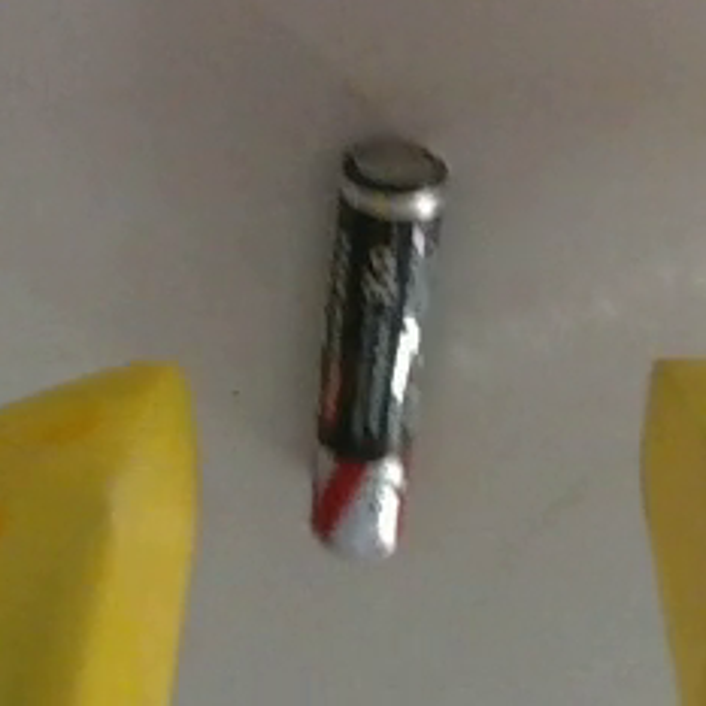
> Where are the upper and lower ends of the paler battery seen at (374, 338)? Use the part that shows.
(387, 139) and (361, 557)
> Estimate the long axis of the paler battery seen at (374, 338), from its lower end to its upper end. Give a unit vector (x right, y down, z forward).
[0.04, -0.83, -0.56]
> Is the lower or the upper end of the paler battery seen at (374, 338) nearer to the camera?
Upper.
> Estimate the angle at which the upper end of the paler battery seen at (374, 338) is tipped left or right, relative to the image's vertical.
3 deg right.
